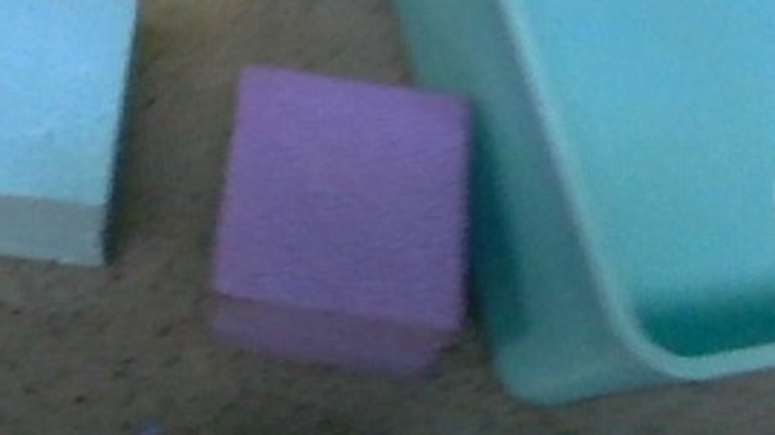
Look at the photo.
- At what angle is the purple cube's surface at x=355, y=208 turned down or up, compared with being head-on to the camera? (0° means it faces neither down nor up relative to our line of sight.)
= 17 deg up
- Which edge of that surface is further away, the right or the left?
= right
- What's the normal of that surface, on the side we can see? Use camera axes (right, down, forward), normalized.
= (0.17, -0.28, -0.95)
